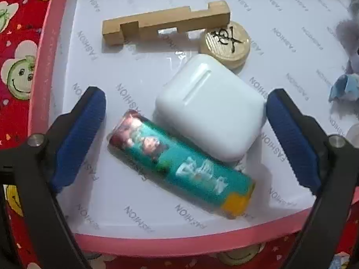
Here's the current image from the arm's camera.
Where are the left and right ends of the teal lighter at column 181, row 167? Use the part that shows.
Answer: column 117, row 124 and column 250, row 202
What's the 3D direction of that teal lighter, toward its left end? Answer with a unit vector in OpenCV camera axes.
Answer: (-0.84, -0.54, -0.04)
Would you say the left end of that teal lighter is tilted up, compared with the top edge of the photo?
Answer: yes
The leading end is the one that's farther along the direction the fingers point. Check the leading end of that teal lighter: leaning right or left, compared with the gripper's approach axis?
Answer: left
